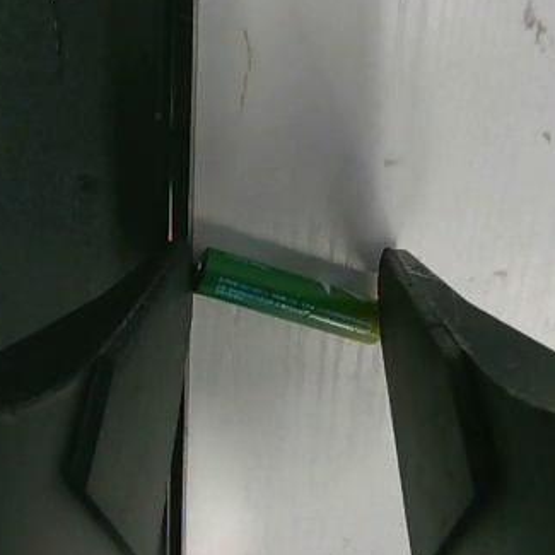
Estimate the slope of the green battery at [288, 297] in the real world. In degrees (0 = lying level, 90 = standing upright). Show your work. Ends: right [382, 325]; left [195, 269]
Axis, left to right (right, down, forward): (0.93, 0.28, 0.25)
Up: (0.06, 0.55, -0.83)
Result: 0 degrees
